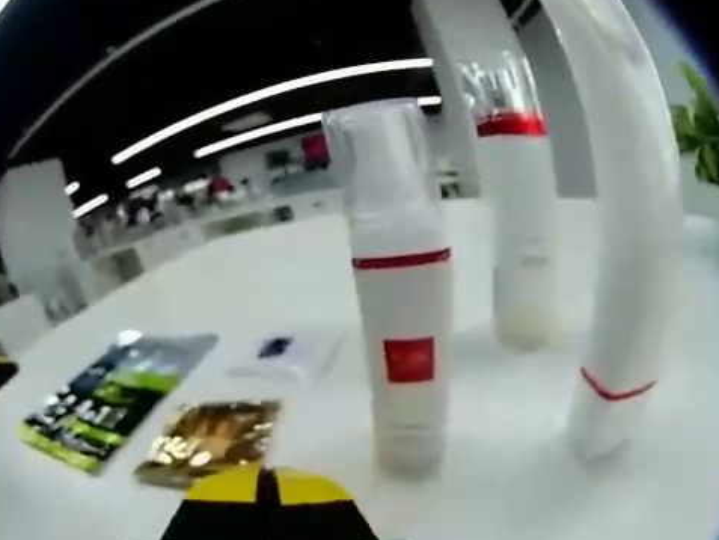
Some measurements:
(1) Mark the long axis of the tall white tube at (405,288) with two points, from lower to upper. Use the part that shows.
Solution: (406,477) and (372,103)
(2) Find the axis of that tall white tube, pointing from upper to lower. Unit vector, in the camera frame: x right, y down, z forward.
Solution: [0.13, 0.97, 0.22]
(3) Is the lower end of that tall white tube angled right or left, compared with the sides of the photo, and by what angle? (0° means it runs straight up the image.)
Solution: right by 5°
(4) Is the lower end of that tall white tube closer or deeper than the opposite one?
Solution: deeper
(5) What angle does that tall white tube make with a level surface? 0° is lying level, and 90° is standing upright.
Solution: 86°
